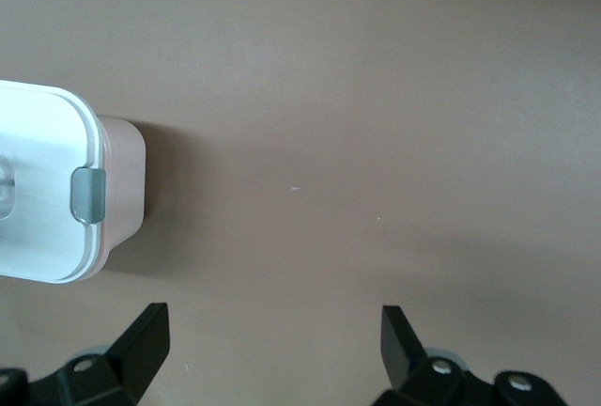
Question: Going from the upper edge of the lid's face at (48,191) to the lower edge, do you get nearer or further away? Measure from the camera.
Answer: Further away.

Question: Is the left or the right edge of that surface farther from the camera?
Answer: The left edge.

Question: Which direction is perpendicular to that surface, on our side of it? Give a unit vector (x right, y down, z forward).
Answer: x=-0.08, y=0.19, z=-0.98

